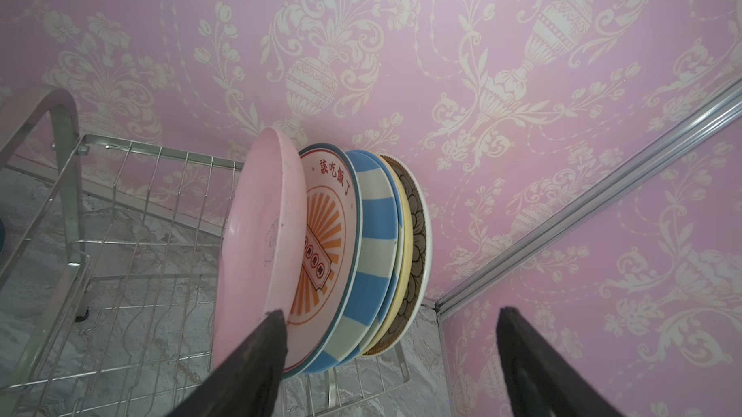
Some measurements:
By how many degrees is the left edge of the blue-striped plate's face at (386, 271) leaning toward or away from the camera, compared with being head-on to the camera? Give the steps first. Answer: Normal (right, down, forward): x=-0.60, y=-0.32, z=-0.73
Result: away from the camera by 34°
